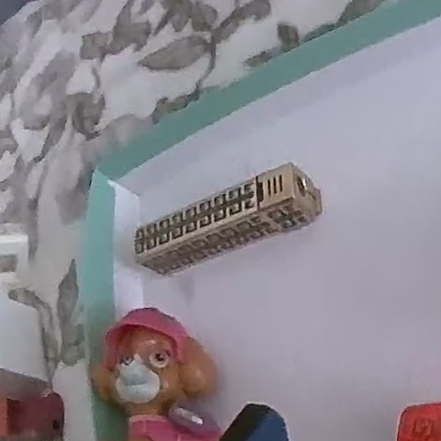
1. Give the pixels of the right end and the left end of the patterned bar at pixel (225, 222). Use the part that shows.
(318, 185) and (134, 261)
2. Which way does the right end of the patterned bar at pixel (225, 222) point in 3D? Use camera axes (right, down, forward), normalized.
(0.81, -0.32, -0.50)
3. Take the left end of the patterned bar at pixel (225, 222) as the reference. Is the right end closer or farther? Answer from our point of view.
Closer
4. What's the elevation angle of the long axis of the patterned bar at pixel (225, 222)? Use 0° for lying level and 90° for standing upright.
0°
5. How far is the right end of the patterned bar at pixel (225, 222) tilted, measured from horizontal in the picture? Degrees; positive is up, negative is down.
22
